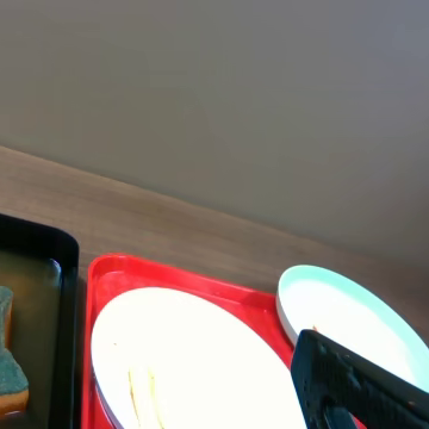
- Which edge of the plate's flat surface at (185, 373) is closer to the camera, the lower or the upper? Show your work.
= Normal (right, down, forward): x=0.43, y=-0.82, z=-0.38
Result: lower
